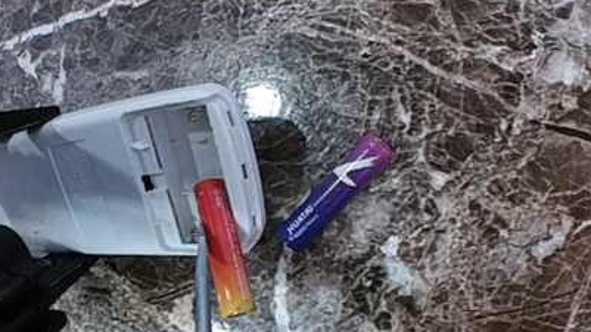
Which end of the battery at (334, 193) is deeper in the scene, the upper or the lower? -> the lower end
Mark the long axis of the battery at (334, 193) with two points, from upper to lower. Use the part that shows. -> (384, 142) and (284, 243)
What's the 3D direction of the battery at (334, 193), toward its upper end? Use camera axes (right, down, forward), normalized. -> (0.67, -0.72, -0.16)
